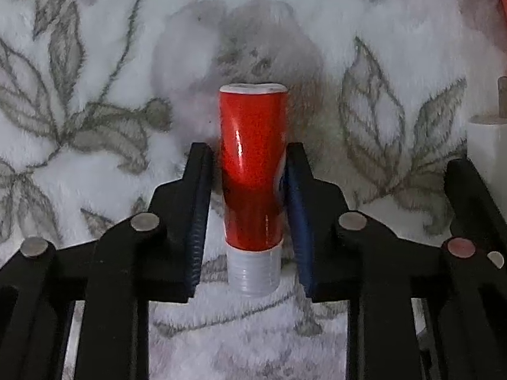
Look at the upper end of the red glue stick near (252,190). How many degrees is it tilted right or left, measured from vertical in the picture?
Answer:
Left by 1°.
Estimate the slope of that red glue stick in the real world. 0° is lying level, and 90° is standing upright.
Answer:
9°.
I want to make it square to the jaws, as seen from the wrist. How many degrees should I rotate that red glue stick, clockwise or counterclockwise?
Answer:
Turn it clockwise by 2°.
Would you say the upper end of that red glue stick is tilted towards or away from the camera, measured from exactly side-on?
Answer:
Towards the camera.
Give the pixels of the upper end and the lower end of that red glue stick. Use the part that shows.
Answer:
(249,84) and (255,295)
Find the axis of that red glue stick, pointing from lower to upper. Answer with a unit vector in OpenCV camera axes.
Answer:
(-0.02, -0.90, -0.43)
